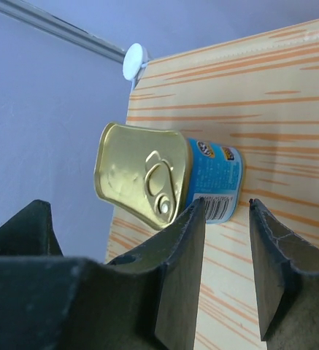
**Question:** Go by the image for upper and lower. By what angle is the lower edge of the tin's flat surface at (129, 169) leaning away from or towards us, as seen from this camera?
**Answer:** 7 degrees towards

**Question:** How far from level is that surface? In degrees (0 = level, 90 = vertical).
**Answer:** 3 degrees

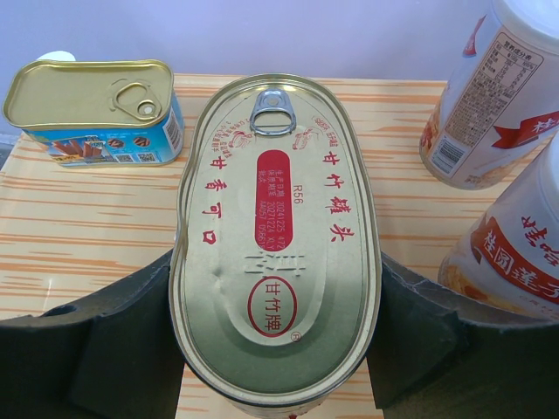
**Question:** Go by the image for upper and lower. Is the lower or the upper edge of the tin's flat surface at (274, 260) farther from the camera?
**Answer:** upper

